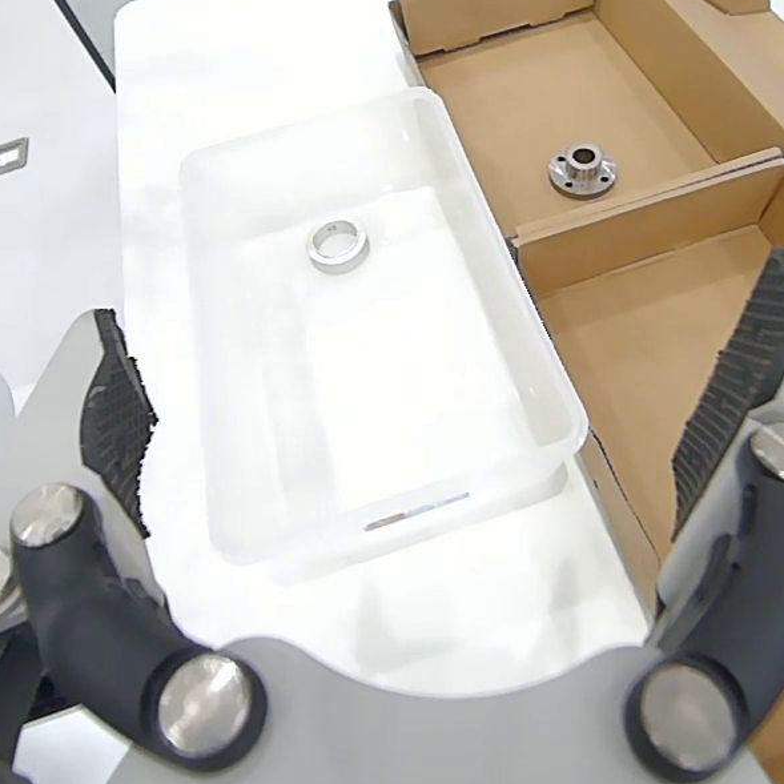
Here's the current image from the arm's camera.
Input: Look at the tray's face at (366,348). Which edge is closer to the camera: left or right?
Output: right
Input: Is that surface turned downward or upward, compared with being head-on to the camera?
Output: up
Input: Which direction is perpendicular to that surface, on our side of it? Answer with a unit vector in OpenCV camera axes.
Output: [-0.21, -0.39, -0.90]
